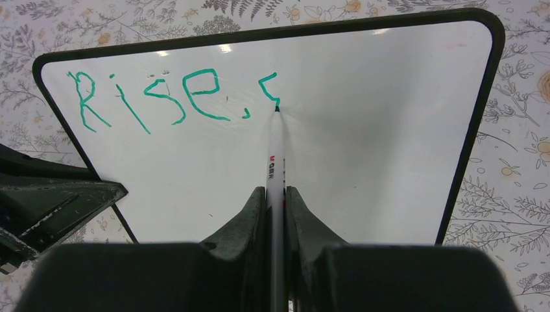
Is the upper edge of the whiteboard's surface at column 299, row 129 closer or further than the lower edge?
Closer
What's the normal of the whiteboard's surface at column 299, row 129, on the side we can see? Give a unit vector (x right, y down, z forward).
(-0.14, 0.55, -0.82)
